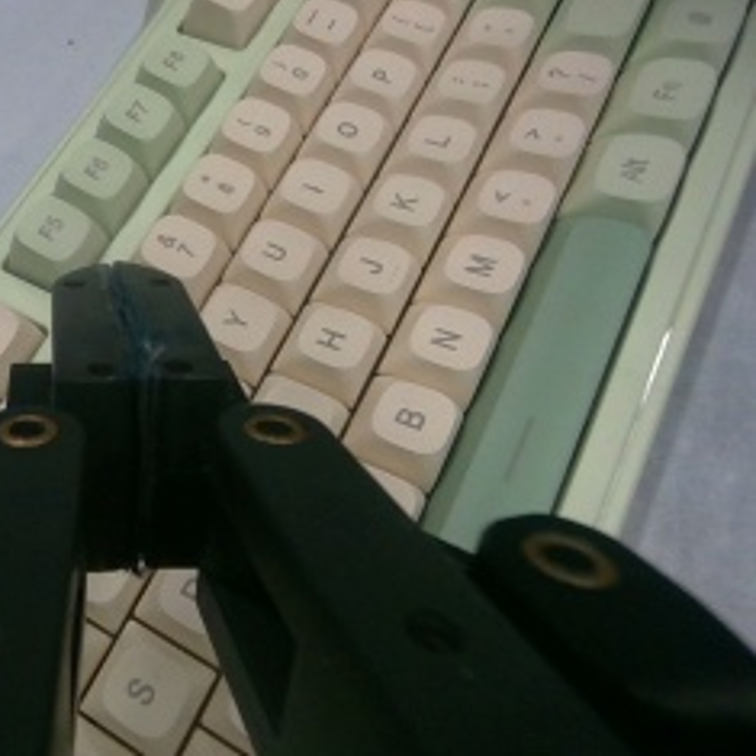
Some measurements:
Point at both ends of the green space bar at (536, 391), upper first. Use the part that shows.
(611, 219) and (467, 549)
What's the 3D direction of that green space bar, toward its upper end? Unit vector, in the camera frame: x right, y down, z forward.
(0.38, -0.79, 0.48)
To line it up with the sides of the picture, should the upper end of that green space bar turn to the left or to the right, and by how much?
turn it left by 23 degrees
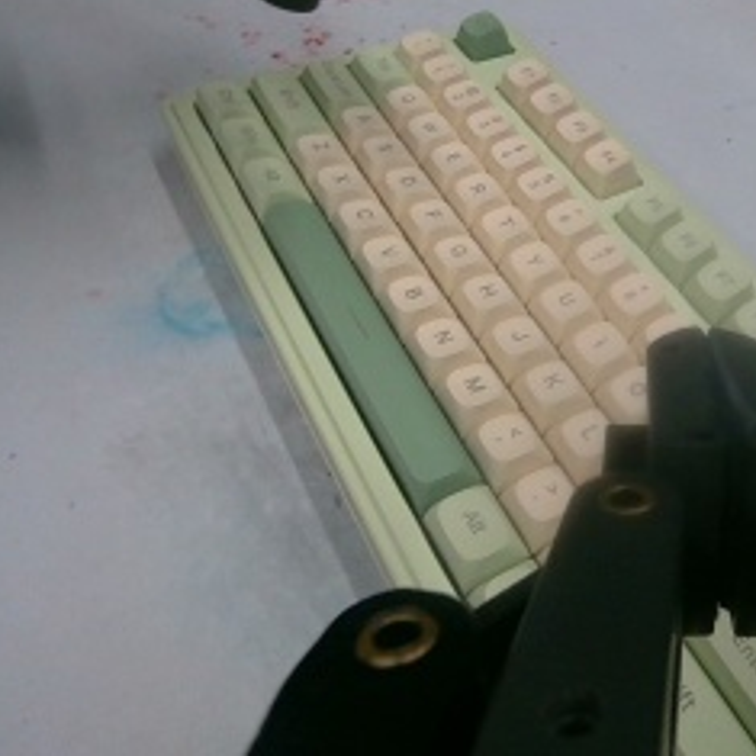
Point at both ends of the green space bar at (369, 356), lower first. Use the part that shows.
(453, 498) and (279, 200)
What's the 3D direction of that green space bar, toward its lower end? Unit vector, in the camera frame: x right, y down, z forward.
(0.39, 0.71, -0.59)
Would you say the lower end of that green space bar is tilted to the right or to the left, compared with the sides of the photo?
right
